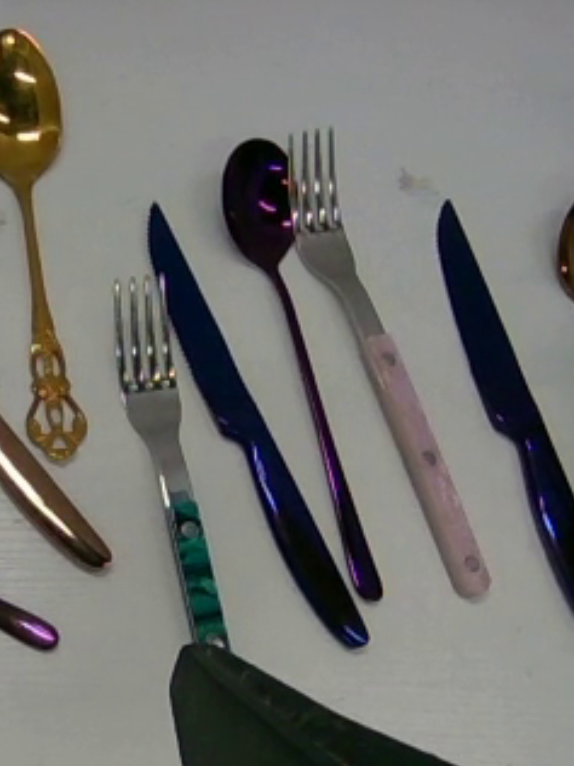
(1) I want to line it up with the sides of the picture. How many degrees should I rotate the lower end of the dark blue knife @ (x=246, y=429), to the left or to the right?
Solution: turn it to the left by 26 deg
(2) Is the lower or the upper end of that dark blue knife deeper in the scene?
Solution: the upper end
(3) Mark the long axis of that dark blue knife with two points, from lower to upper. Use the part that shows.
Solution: (x=351, y=649) and (x=140, y=212)
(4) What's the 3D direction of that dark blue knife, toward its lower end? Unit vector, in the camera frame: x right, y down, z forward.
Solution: (0.43, 0.85, -0.31)
